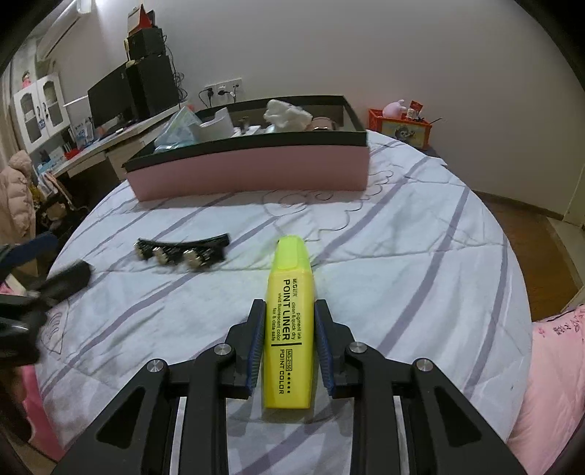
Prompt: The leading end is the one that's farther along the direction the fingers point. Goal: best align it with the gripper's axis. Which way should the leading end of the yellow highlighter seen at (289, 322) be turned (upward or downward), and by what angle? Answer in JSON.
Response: {"turn": "down", "degrees": 39}

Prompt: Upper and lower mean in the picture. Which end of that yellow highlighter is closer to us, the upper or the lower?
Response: Lower

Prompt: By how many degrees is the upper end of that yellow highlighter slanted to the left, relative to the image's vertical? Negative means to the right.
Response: -2

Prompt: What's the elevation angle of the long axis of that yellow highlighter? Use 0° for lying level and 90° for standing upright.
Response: 7°

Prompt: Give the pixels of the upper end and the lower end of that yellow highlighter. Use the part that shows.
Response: (291, 235) and (286, 408)

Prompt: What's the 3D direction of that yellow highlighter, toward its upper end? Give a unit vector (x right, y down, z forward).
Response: [0.02, -0.77, 0.64]

